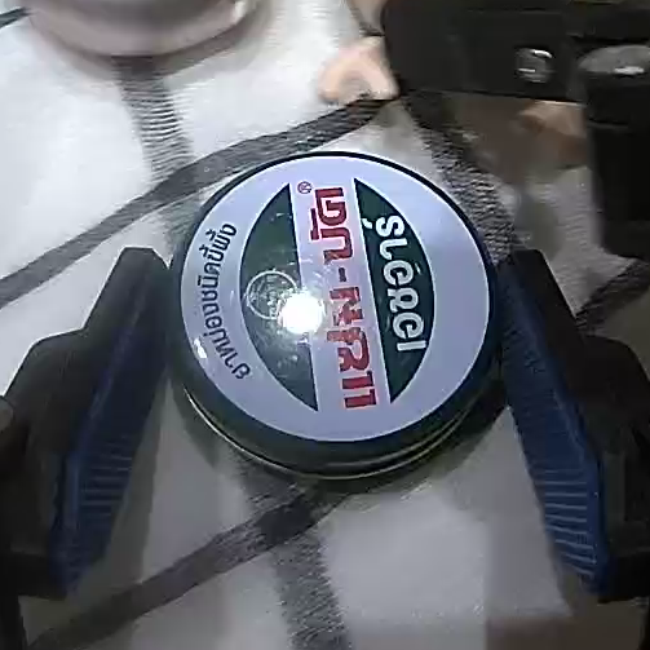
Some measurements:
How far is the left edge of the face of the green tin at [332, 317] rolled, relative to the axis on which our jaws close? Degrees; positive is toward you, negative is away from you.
1
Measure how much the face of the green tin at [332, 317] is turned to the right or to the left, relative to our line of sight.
Right by 3°
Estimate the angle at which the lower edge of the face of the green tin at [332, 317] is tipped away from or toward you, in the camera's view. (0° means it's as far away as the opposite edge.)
Toward by 18°
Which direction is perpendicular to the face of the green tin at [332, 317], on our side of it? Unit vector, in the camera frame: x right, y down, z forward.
(0.03, -0.29, -0.96)
